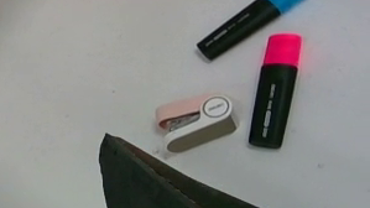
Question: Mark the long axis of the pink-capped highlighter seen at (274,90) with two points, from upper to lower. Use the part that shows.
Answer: (286,33) and (263,147)

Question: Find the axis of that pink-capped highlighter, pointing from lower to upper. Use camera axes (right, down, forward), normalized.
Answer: x=0.23, y=-0.89, z=0.40

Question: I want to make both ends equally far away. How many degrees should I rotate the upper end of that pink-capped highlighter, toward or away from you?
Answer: turn it 27 degrees toward me

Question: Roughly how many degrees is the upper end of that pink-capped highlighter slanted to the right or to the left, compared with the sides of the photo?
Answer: 11 degrees to the right

